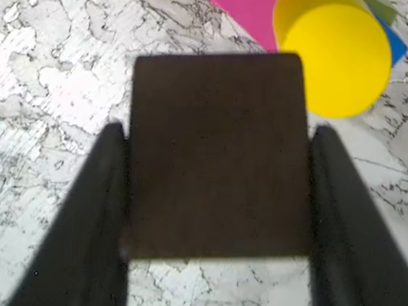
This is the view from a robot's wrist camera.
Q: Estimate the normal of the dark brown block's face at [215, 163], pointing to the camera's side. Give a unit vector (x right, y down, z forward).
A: (-0.06, -0.10, -0.99)
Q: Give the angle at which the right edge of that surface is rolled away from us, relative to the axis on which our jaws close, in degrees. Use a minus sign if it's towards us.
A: -2
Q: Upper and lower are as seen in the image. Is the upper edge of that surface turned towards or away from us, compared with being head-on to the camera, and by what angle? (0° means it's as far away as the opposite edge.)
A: 5° away.
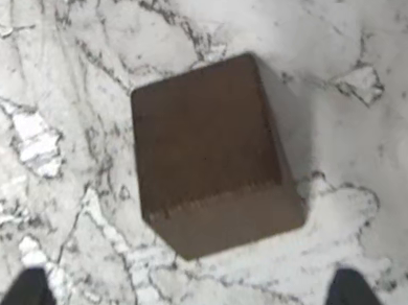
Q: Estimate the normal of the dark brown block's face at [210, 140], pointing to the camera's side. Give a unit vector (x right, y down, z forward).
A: (-0.28, -0.35, -0.89)
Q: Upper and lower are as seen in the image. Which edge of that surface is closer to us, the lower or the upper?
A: Lower.
